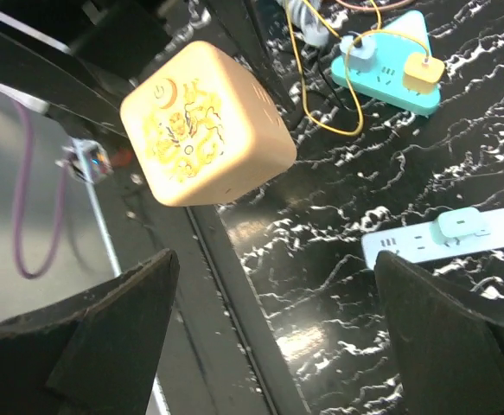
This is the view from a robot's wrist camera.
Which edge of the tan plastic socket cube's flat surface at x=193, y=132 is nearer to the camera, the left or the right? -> right
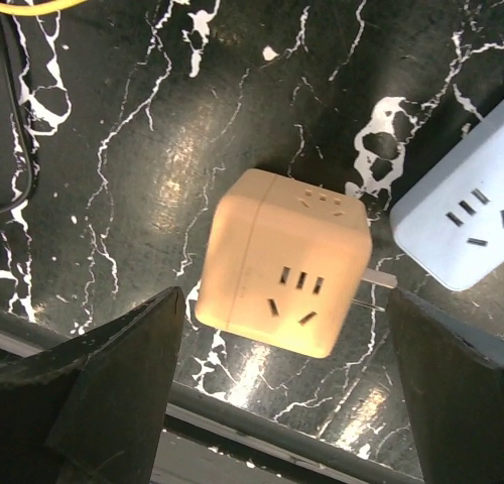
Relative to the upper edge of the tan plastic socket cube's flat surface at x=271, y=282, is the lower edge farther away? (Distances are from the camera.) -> yes
